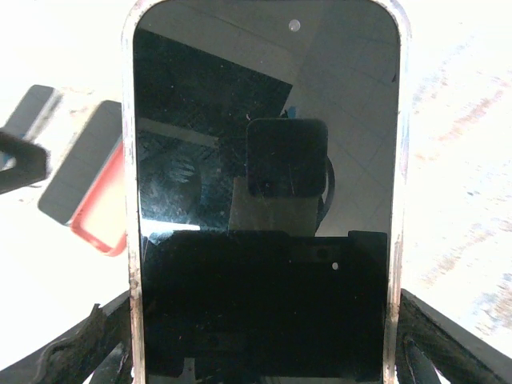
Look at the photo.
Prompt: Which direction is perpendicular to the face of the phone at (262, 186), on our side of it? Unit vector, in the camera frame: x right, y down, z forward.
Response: [-0.05, 0.05, -1.00]

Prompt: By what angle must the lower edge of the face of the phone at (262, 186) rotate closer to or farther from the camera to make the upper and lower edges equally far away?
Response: Turn it closer to the camera by 2°.

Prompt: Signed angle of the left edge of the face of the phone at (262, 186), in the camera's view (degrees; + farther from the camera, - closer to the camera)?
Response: 1

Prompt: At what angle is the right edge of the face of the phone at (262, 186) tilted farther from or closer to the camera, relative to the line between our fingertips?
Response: Closer by 1°.

